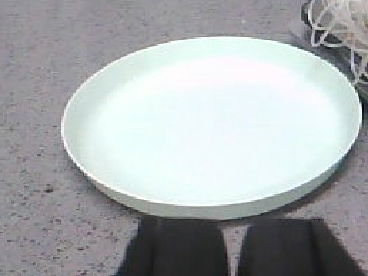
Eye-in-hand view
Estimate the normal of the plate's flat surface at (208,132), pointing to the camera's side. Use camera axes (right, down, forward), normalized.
(-0.10, -0.80, -0.59)
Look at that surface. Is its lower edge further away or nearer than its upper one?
nearer
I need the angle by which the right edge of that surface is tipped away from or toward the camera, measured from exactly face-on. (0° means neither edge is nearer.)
toward the camera by 8 degrees
